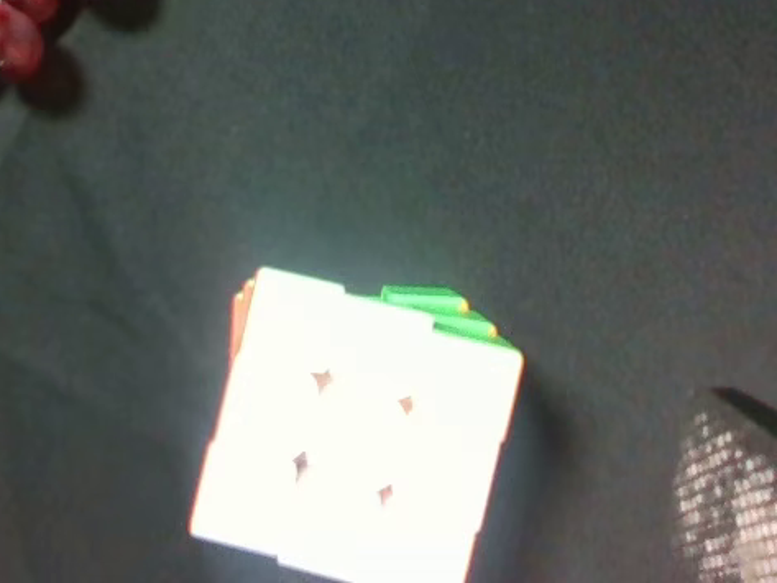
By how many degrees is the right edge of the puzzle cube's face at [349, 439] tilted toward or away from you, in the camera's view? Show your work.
Normal (right, down, forward): [0.11, 0.03, -0.99]
Result: 4 degrees away
